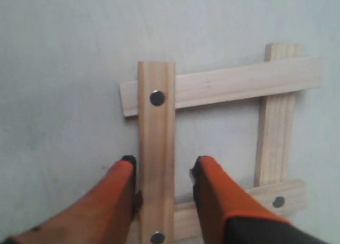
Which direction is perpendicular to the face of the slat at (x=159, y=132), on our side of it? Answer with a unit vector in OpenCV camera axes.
[0.22, 0.21, -0.95]
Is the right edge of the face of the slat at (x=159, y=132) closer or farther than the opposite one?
Farther.
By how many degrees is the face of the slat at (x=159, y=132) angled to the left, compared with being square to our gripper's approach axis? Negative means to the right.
-12
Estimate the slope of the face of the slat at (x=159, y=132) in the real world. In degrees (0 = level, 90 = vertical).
3°.
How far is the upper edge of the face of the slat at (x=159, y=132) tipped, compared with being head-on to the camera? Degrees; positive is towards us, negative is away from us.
14
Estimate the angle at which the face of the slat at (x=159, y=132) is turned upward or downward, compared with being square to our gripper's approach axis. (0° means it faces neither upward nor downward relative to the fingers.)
Up by 12°.
